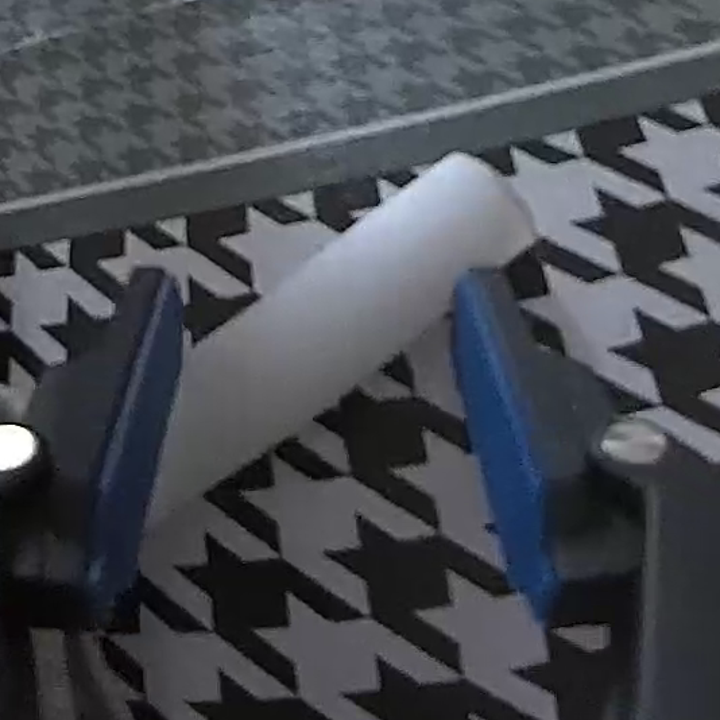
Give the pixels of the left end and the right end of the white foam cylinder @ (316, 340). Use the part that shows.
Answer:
(125, 496) and (500, 174)
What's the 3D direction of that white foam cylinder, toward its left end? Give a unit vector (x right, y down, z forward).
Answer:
x=-0.75, y=0.67, z=-0.01
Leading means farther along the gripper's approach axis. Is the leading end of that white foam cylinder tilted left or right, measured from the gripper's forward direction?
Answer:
Right
